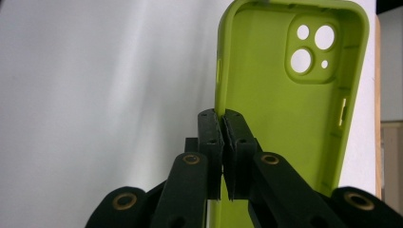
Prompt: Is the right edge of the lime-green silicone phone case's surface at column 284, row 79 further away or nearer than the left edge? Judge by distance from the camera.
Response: further away

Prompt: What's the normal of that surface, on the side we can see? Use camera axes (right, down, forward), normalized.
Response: x=0.15, y=0.21, z=-0.96

